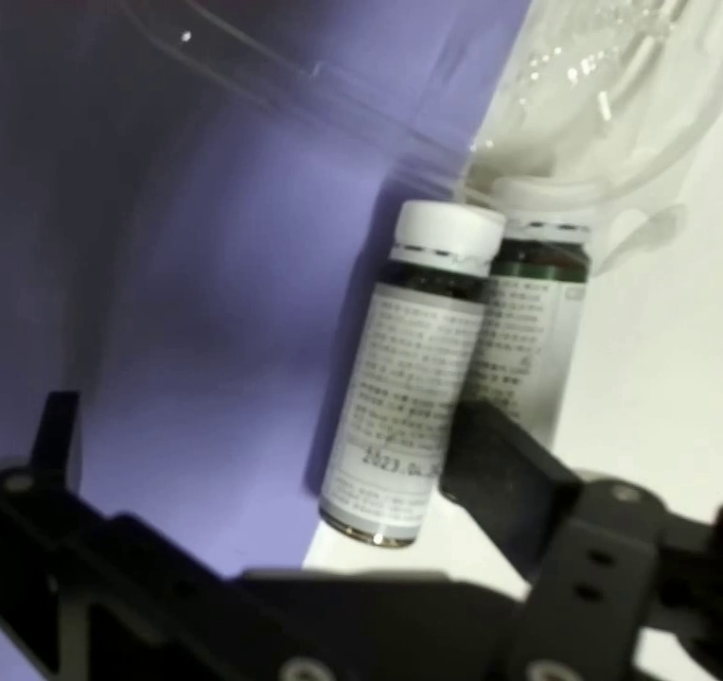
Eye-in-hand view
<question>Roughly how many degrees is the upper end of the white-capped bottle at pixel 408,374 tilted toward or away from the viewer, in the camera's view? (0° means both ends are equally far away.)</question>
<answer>toward by 5°</answer>
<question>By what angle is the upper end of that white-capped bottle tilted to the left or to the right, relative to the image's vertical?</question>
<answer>right by 14°</answer>
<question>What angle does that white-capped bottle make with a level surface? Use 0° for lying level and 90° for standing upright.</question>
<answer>2°</answer>
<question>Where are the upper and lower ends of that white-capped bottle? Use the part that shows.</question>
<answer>451,202 and 366,543</answer>
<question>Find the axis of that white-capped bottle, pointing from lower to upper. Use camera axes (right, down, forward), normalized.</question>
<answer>[0.22, -0.97, -0.05]</answer>
